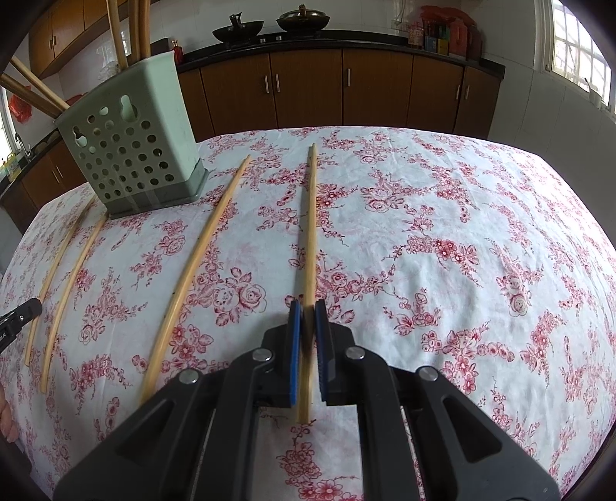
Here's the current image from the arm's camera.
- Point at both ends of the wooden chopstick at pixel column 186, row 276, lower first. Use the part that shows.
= column 144, row 404 and column 251, row 156
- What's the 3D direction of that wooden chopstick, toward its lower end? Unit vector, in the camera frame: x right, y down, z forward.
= x=-0.12, y=0.78, z=-0.62
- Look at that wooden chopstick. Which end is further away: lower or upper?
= Upper
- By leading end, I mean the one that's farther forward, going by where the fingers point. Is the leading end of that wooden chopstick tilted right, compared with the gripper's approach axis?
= Yes
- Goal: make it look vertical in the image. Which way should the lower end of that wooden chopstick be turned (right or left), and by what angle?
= Turn it right by 23 degrees
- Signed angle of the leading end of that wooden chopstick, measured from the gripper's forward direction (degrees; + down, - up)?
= -37
